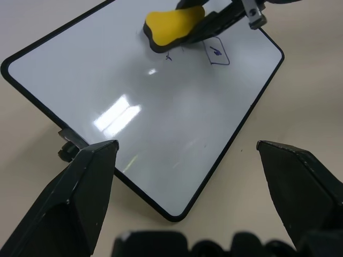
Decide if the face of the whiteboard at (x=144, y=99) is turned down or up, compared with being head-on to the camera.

up

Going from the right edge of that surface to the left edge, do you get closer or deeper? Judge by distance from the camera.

closer

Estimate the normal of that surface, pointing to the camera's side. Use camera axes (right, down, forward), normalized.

[0.38, -0.25, -0.89]

